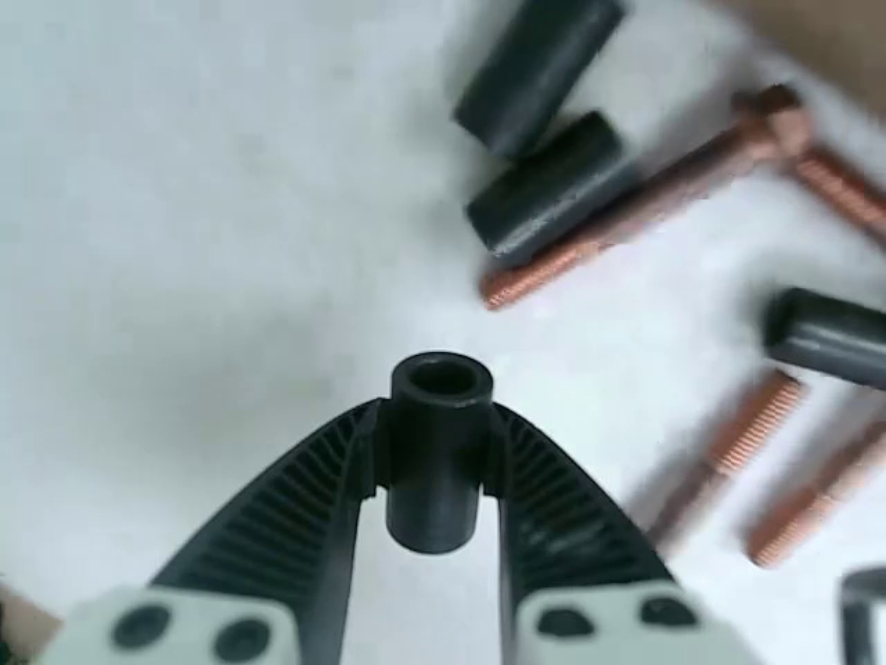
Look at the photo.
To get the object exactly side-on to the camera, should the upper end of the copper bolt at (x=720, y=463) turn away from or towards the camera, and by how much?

turn it 18 degrees away from the camera

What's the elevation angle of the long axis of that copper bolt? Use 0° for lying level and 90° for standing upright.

3 degrees

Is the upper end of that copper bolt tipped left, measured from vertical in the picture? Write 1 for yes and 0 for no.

0

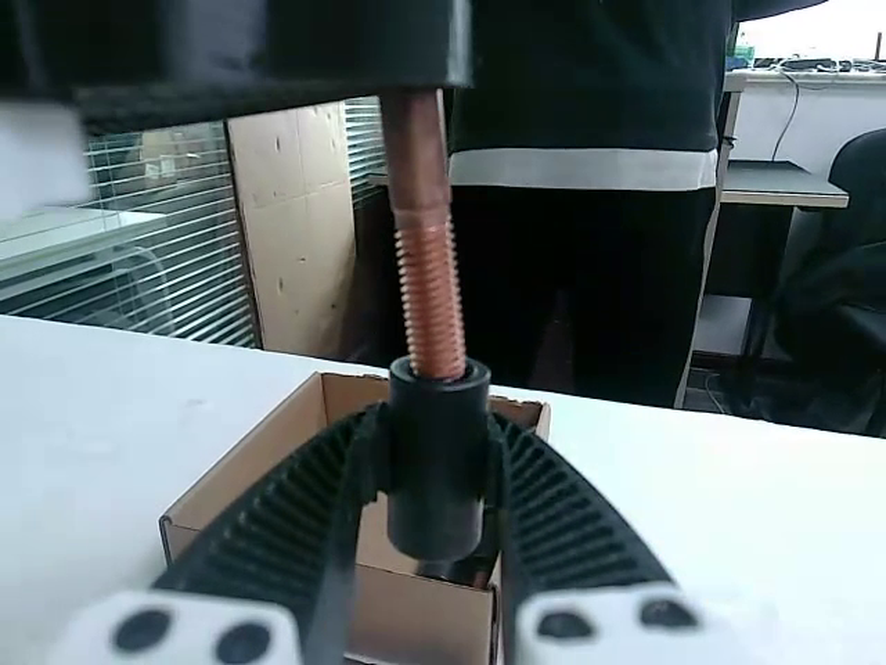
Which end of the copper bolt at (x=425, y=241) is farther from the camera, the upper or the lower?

the lower end

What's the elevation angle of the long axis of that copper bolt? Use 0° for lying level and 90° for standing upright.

85 degrees

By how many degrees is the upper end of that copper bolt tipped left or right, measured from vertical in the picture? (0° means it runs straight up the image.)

5 degrees left

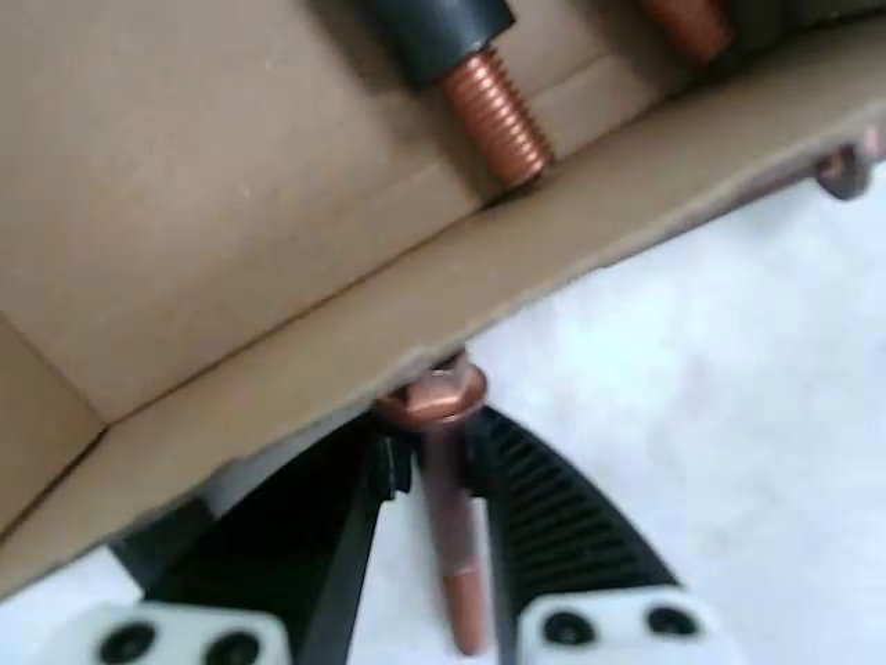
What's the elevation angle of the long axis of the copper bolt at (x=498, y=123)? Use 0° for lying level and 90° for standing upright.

1 degree

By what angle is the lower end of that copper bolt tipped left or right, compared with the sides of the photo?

30 degrees right

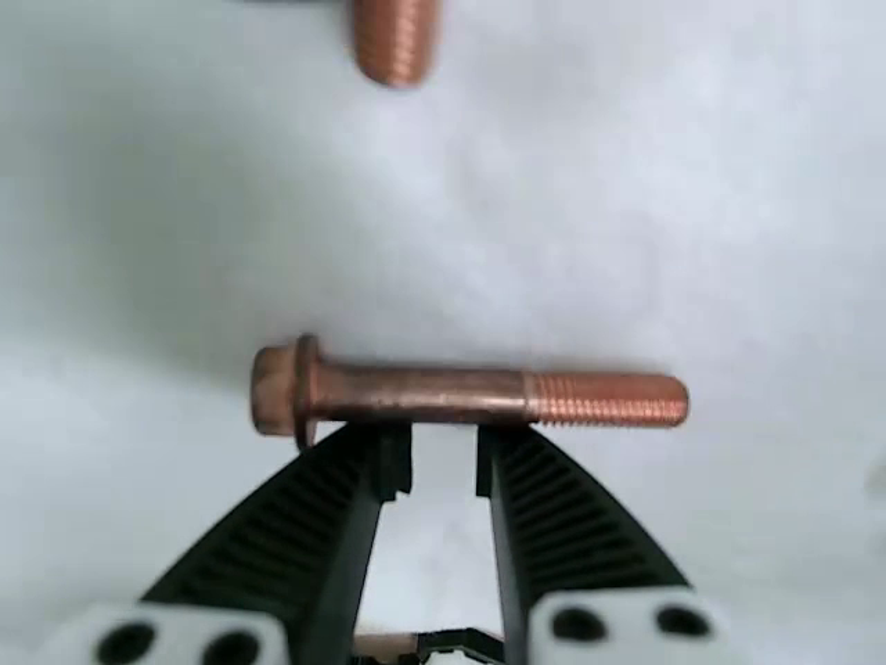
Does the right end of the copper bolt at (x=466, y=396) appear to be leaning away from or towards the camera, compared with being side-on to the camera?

away from the camera

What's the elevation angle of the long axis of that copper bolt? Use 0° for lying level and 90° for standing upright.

4 degrees

